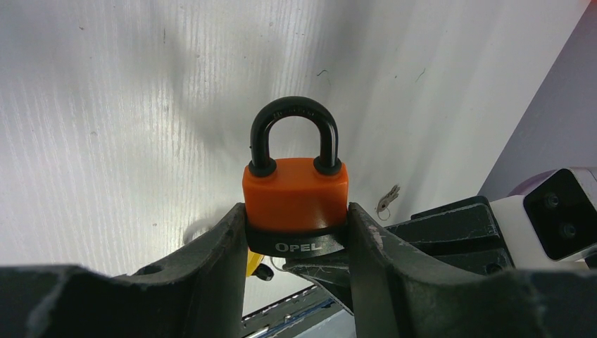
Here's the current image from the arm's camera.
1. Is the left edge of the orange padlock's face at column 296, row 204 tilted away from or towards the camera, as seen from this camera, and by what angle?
Towards by 1 degree
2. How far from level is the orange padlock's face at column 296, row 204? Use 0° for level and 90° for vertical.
33 degrees
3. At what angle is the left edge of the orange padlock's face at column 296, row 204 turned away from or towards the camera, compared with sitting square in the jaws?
Towards by 1 degree
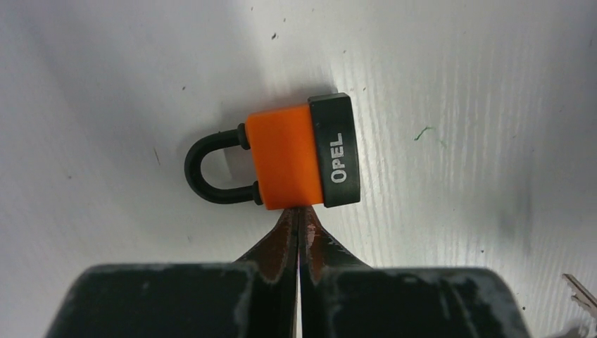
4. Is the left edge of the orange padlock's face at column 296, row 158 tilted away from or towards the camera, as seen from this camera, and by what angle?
Away by 1 degree
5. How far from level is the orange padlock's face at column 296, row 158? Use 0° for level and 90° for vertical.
9 degrees
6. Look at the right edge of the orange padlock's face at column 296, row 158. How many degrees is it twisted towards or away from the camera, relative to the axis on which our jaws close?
0 degrees
